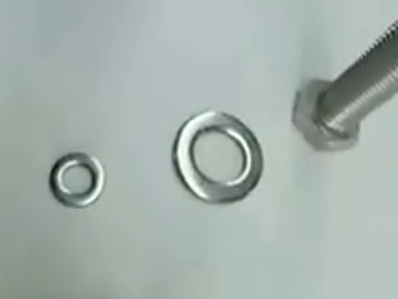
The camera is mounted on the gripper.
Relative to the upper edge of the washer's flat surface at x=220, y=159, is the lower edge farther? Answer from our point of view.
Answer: No
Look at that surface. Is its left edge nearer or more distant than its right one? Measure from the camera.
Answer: Nearer
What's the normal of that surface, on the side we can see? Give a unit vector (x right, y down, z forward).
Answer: [0.30, -0.35, -0.89]
